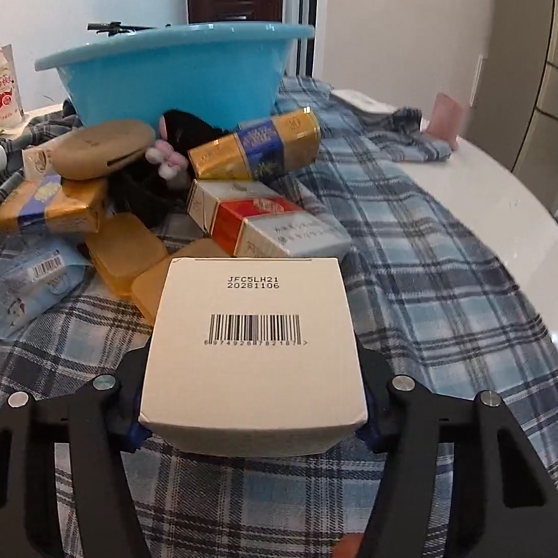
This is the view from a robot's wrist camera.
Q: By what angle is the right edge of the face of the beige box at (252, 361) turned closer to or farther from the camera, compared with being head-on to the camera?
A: 0°
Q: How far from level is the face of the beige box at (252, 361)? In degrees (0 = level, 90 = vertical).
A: 2°
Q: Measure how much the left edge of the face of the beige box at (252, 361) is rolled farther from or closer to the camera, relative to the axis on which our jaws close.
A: 0°
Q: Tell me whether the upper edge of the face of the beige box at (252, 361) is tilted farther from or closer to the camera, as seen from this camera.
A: Farther
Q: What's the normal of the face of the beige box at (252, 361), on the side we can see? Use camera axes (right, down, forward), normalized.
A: (0.06, -0.62, -0.79)
